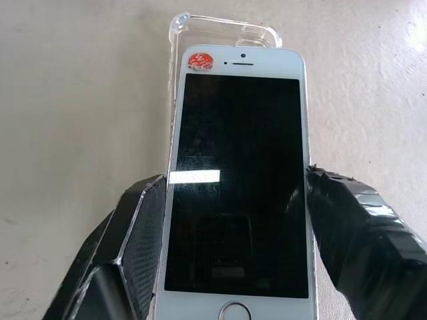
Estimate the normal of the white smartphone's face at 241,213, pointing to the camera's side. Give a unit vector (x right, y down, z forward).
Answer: (0.01, -0.32, -0.95)
